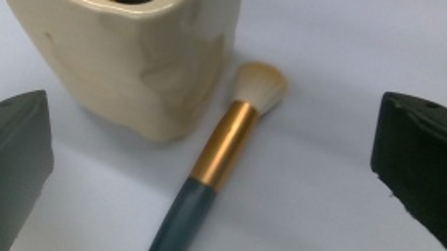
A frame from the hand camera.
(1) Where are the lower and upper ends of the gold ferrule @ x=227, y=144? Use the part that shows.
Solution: x=204, y=184 and x=249, y=104
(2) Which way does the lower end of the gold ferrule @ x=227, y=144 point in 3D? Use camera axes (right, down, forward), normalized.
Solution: (-0.47, 0.84, -0.27)
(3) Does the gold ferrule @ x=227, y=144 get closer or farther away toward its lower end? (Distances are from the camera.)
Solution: closer
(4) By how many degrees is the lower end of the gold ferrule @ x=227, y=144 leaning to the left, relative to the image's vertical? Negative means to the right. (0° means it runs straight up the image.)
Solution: 29
